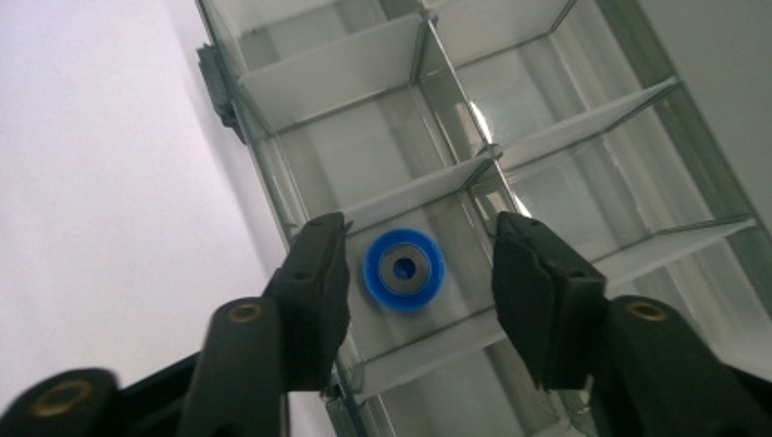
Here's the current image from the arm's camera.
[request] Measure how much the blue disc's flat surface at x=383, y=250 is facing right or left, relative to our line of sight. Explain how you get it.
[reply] Normal (right, down, forward): [0.02, -0.06, -1.00]
Result: right by 1 deg
